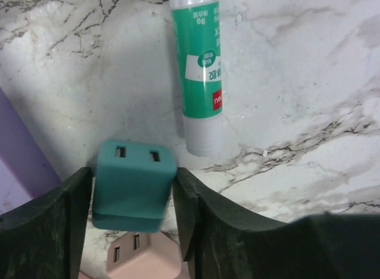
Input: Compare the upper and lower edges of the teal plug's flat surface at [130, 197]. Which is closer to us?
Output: The upper edge.
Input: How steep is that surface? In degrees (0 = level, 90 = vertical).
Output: 9 degrees.
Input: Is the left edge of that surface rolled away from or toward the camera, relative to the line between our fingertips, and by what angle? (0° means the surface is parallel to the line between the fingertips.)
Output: Toward the camera by 5 degrees.
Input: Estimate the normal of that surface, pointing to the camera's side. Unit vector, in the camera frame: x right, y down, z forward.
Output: [0.26, 0.35, -0.90]
